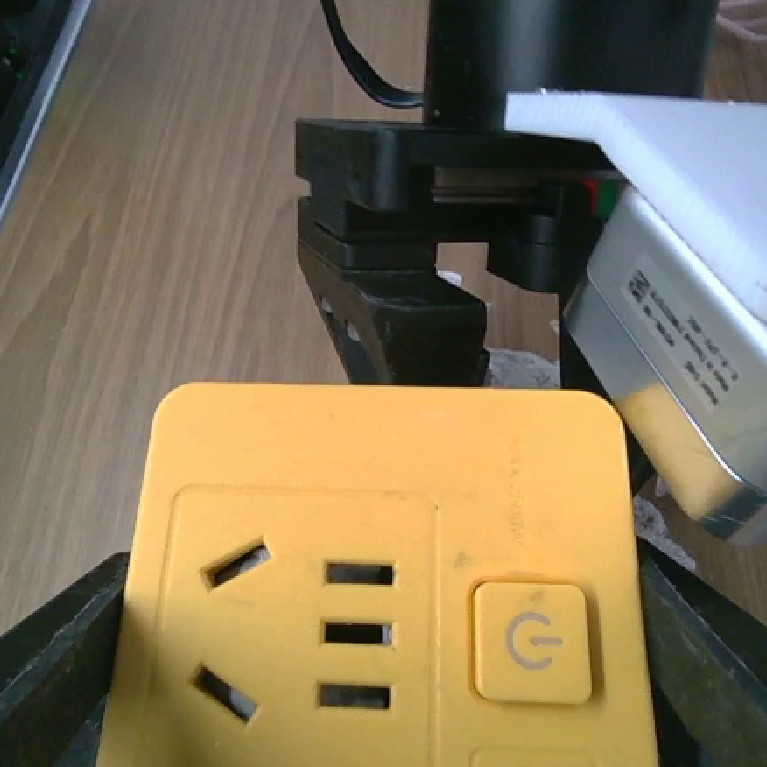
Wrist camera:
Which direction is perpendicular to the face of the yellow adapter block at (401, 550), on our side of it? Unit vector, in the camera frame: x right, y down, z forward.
x=-0.01, y=-0.32, z=-0.95
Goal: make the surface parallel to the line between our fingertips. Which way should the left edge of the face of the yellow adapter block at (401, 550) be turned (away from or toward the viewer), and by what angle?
turn it toward the viewer by 1°
